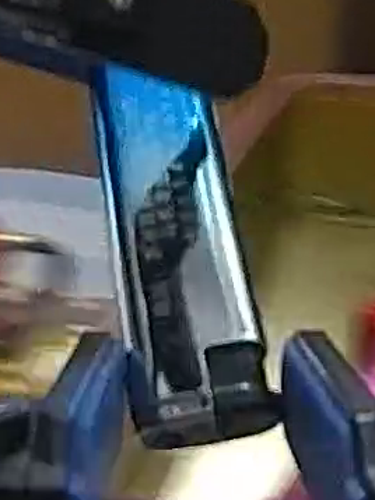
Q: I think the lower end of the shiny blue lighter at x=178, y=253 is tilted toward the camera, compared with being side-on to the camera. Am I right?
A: Yep
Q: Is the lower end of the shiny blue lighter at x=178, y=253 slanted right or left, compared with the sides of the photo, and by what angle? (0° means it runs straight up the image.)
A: 8 degrees right
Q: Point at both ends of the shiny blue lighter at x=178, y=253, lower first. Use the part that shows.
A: x=206, y=445 and x=151, y=59
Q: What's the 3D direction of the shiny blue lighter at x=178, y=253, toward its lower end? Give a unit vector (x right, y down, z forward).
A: (0.14, 0.95, -0.30)
